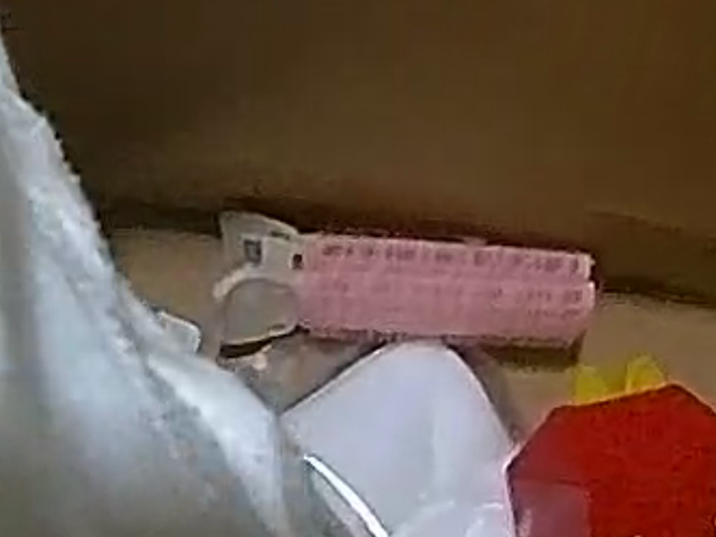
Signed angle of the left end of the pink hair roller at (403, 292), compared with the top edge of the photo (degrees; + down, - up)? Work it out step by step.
Ends: left (208, 277); right (597, 307)
Result: -4
